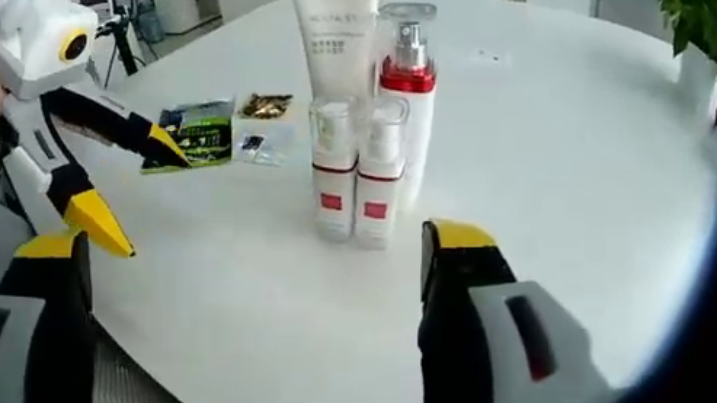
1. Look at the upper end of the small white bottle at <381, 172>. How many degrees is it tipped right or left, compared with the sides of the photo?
Right by 6 deg
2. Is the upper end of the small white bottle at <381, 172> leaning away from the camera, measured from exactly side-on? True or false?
False
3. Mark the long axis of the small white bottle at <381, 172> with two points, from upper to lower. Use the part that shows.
<387, 96> and <370, 248>
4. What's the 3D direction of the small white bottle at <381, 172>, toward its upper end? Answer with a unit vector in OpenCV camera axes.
[0.05, -0.73, -0.69]
